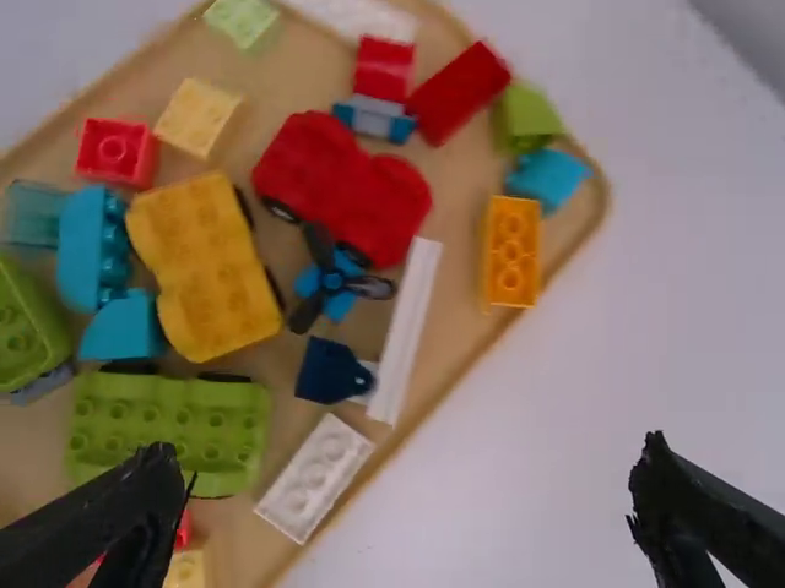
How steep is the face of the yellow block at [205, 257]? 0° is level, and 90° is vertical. 2 degrees
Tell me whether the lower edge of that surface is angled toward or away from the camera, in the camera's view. toward
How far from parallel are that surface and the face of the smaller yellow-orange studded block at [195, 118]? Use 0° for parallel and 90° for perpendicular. 11 degrees
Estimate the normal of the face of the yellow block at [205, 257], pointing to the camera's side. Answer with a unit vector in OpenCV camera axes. (0.16, -0.12, -0.98)
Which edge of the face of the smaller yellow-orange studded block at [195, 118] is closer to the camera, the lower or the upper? lower
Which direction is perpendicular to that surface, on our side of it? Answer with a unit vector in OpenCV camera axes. (0.13, -0.31, -0.94)
